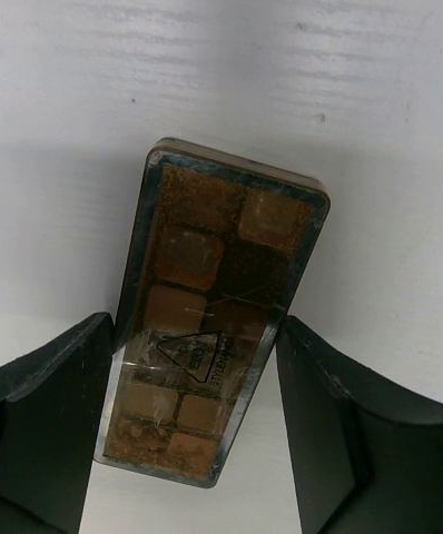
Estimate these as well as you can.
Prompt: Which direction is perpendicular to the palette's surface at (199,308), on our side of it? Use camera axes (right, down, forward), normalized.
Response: x=-0.01, y=0.42, z=-0.91

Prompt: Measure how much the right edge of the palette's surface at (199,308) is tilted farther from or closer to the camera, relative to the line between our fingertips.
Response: 2 deg closer

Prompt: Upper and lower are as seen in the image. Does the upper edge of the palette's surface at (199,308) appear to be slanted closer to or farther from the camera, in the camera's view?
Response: closer

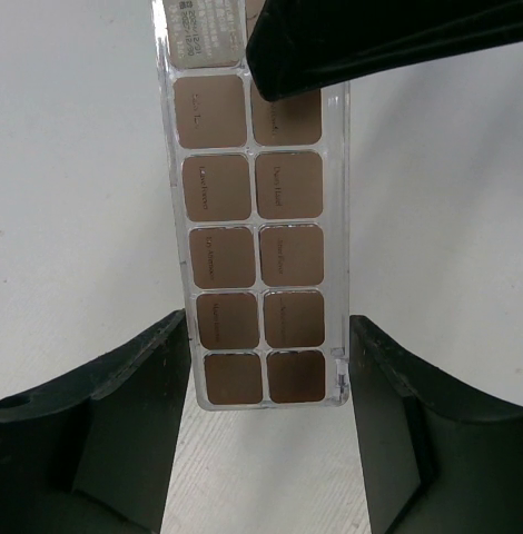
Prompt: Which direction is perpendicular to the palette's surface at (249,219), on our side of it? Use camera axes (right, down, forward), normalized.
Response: x=-0.06, y=0.30, z=-0.95

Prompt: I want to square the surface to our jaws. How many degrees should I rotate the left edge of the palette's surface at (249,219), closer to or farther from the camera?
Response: 0 deg

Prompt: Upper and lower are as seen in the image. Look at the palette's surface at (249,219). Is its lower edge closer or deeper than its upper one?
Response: deeper

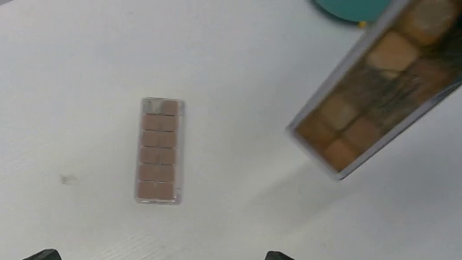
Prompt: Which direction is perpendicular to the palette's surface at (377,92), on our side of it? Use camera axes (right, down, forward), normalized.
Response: x=-0.67, y=0.29, z=-0.69

